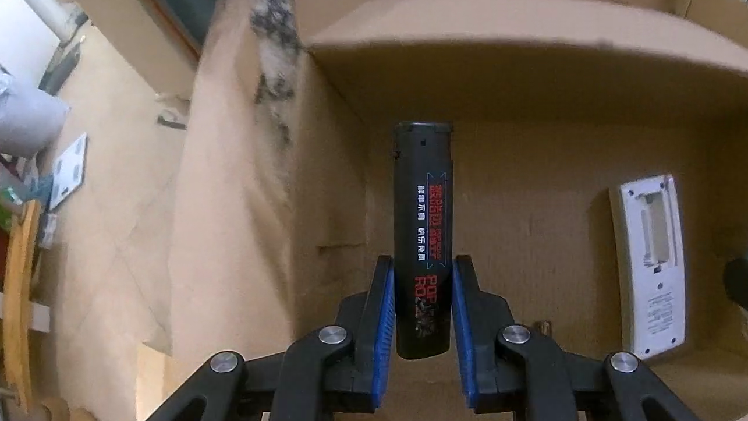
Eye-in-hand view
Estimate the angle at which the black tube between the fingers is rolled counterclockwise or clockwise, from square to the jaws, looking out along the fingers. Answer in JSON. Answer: {"direction": "counterclockwise", "degrees": 2}
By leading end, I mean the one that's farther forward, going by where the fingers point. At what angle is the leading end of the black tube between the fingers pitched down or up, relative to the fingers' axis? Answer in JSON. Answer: {"direction": "up", "degrees": 72}
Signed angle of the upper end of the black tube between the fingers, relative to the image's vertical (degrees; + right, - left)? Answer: -1
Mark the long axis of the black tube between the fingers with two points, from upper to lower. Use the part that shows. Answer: (419,121) and (424,359)
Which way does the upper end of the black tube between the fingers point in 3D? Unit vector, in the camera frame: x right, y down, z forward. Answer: (-0.02, -1.00, -0.06)
